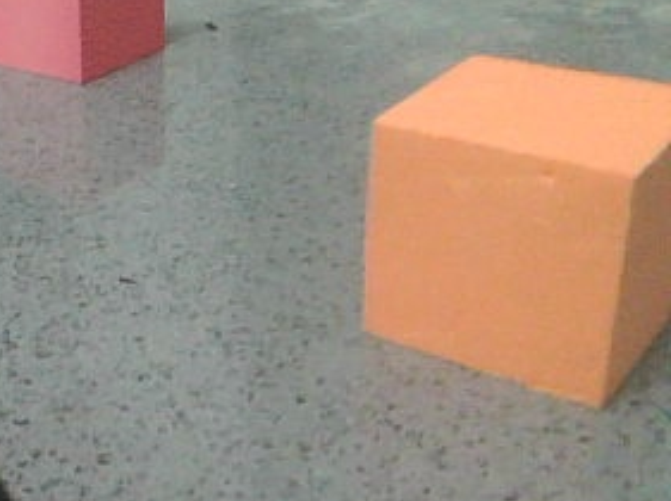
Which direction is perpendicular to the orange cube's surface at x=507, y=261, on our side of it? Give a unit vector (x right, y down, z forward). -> x=-0.48, y=0.39, z=-0.78
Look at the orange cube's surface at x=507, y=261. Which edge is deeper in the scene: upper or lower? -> lower
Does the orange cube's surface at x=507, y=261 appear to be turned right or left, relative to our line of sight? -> left
